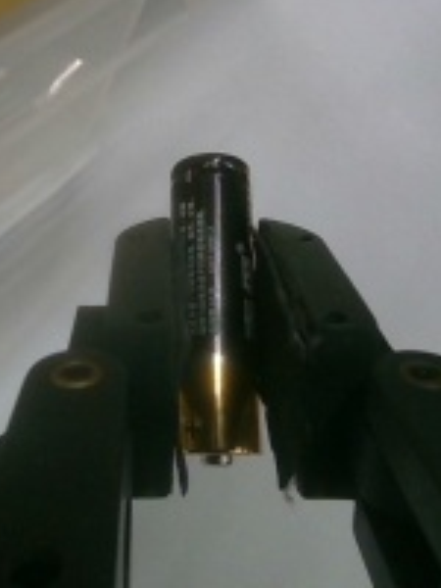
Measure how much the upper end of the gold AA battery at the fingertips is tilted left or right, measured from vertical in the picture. 0 degrees
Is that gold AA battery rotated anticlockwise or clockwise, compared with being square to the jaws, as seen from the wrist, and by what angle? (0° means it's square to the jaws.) 2 degrees clockwise
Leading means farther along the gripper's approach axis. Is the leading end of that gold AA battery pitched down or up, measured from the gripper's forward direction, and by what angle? 52 degrees up
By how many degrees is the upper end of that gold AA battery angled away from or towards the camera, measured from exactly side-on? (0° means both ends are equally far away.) 15 degrees away from the camera
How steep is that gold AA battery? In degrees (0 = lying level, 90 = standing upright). 5 degrees
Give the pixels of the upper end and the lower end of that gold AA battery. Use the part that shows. (x=213, y=154) and (x=215, y=463)
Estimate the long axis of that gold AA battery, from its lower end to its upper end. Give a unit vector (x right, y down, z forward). [-0.01, -0.97, 0.26]
